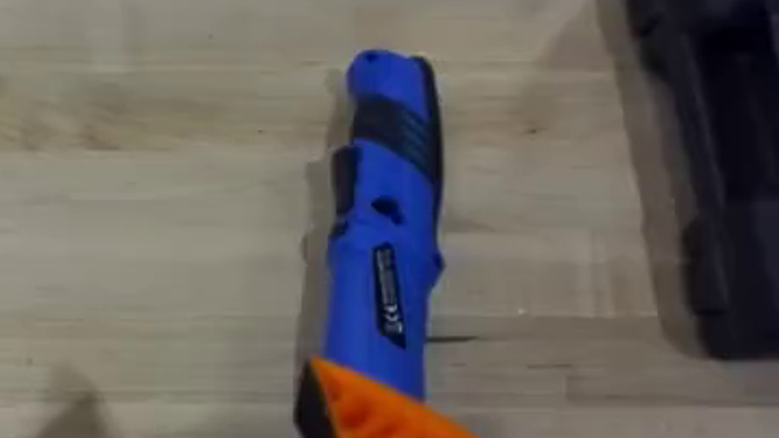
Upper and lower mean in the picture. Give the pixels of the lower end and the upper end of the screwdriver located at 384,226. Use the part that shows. 374,395 and 395,48
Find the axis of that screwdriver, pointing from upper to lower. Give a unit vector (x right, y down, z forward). (-0.03, 0.92, -0.39)
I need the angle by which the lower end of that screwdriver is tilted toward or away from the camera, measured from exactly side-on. toward by 23°
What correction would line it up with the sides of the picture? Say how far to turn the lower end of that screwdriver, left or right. turn it right by 4°
